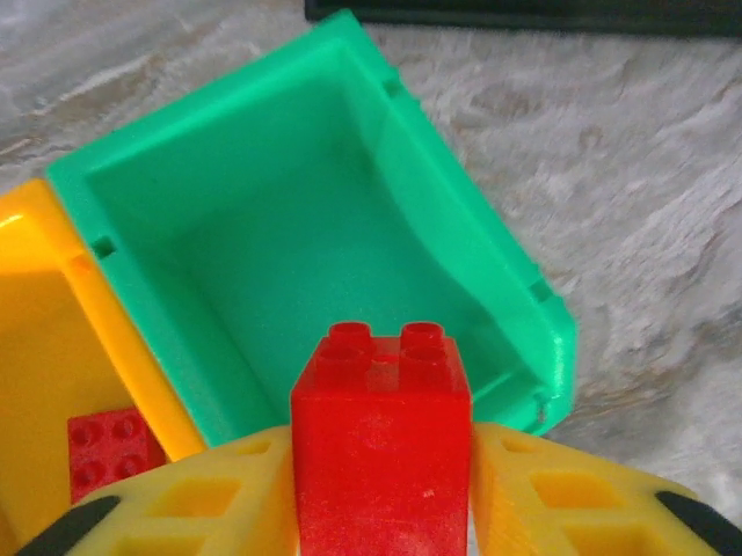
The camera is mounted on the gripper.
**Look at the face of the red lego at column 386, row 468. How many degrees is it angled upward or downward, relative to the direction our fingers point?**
15 degrees up.

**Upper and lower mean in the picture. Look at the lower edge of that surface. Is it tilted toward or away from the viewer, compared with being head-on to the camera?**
Away.

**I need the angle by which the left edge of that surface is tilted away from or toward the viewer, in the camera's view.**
0 degrees.

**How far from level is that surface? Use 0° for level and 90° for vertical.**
22 degrees.

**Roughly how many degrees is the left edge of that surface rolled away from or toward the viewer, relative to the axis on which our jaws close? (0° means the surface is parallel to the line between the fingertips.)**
0 degrees.

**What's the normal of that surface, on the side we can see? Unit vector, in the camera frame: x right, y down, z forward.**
x=-0.03, y=0.18, z=-0.98

